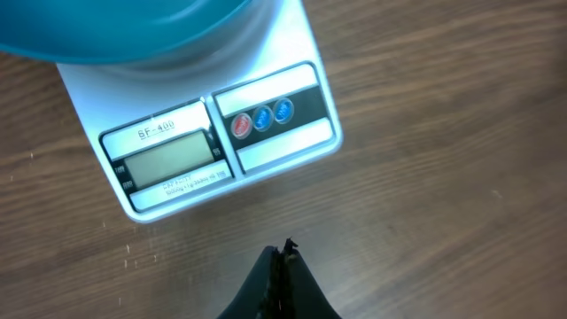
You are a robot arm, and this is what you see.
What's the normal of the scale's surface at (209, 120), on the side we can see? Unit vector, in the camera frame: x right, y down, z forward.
x=0.16, y=0.17, z=-0.97

